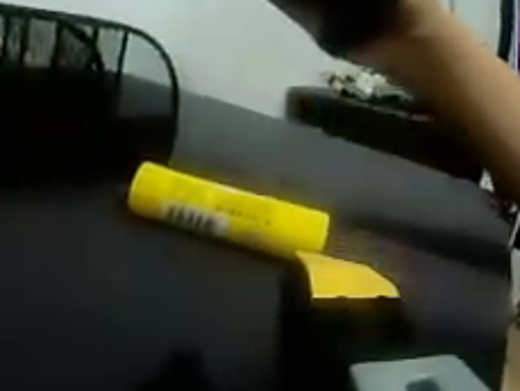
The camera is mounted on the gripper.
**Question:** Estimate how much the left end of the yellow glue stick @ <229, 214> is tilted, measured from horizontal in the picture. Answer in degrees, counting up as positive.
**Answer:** 16

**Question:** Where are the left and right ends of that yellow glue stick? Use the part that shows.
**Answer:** <131, 185> and <326, 240>

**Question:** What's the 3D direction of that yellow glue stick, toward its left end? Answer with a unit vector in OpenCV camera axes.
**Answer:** x=-0.96, y=-0.27, z=-0.02

